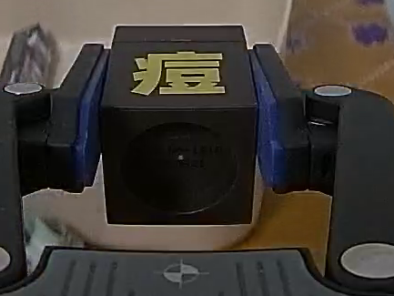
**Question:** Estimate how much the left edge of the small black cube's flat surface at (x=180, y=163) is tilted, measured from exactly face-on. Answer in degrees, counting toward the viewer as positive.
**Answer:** -2

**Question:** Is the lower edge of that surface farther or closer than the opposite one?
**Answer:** farther

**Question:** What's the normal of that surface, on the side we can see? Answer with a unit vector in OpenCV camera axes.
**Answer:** (0.00, 0.57, -0.82)

